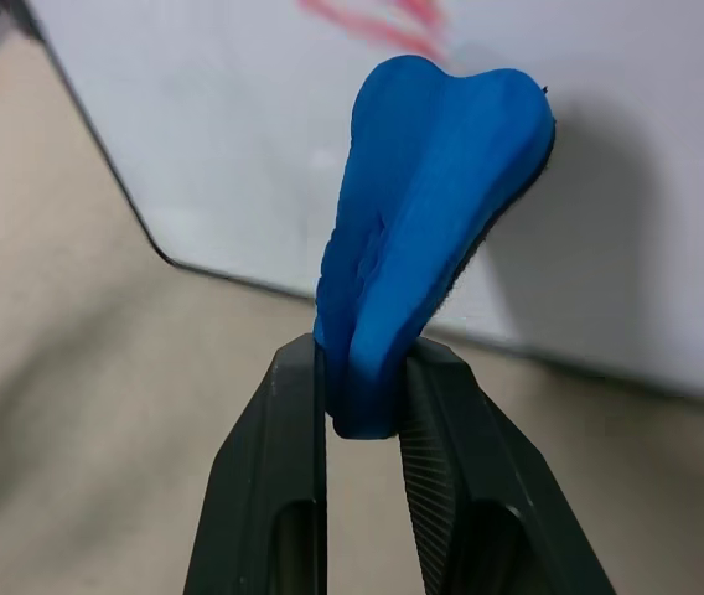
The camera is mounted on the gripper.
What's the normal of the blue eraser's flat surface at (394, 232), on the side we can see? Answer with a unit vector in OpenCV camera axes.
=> (-0.28, -0.03, -0.96)
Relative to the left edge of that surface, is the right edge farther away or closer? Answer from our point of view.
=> closer
